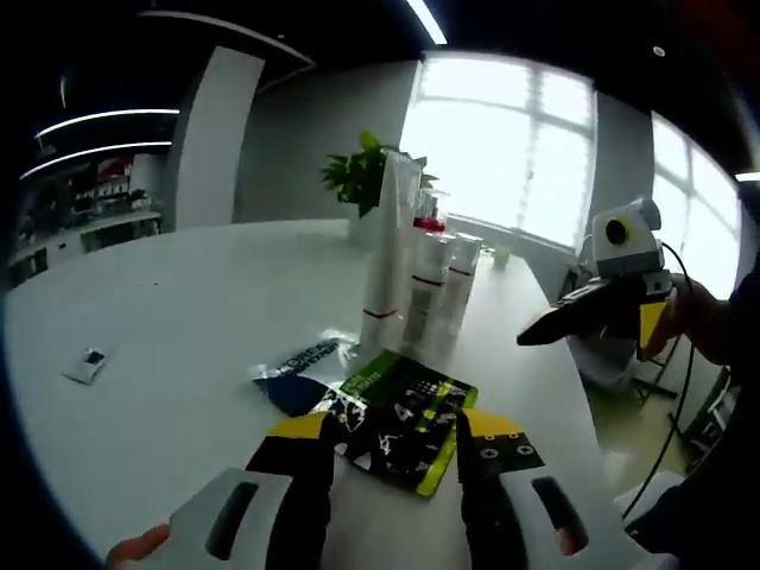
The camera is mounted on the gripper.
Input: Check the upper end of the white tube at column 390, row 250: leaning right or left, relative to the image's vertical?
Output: Right
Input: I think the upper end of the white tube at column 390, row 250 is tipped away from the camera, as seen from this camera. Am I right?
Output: No
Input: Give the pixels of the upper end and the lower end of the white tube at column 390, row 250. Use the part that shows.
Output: column 405, row 153 and column 376, row 348
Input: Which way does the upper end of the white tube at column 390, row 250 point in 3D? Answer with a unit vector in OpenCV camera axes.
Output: (0.13, -0.95, -0.30)
